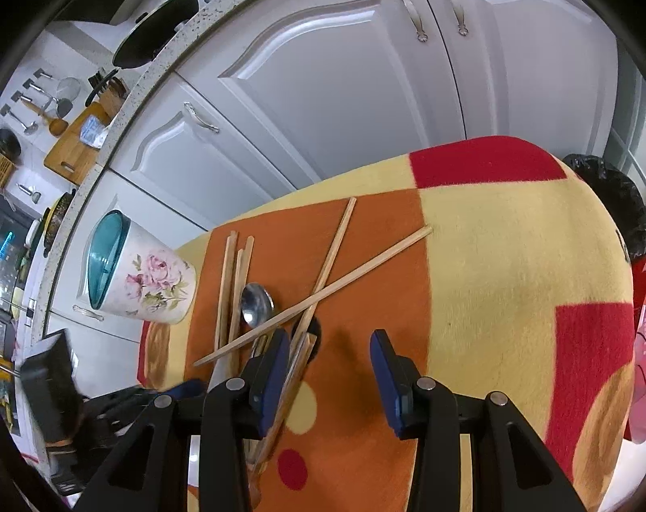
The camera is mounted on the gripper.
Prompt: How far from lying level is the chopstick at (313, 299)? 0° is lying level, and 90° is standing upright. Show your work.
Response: Ends: right (431, 227); left (194, 367)
Axis, left to right (right, down, forward): [0.83, -0.53, -0.20]
Up: [-0.50, -0.41, -0.77]
Result: 2°.

